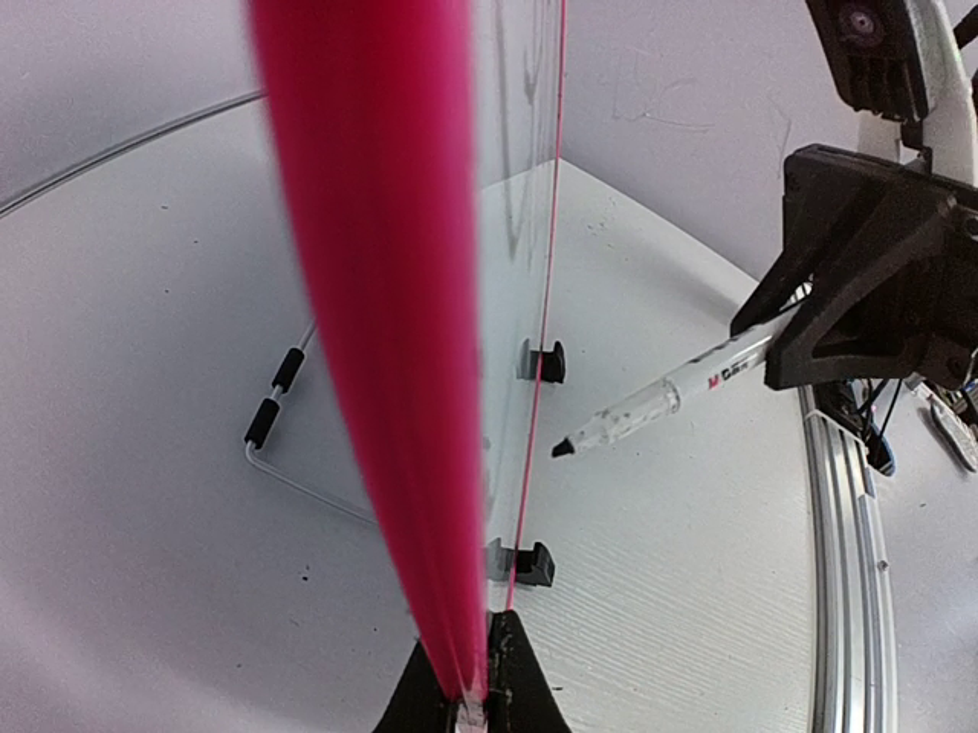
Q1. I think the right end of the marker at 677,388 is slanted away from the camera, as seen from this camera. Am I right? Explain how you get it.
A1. Ends: right 800,314; left 552,455
Axis, left to right (right, down, forward): (0.89, -0.41, 0.20)
Result: yes

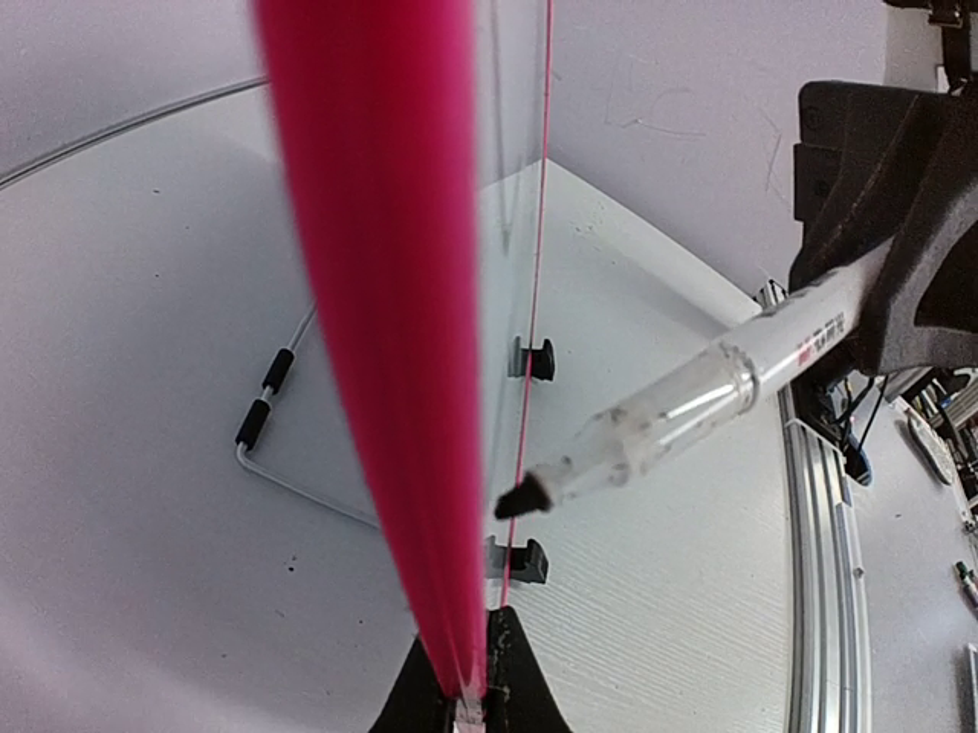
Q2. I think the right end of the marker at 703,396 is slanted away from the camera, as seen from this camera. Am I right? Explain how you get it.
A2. Ends: right 896,253; left 498,520
Axis, left to right (right, down, forward): (0.86, -0.40, 0.33)
Result: yes

